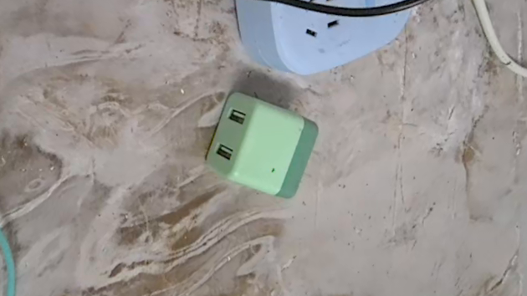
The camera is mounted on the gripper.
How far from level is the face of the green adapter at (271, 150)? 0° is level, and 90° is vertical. 6°
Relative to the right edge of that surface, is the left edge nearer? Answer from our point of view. Yep
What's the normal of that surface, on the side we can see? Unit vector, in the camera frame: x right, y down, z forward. x=0.57, y=0.27, z=-0.78
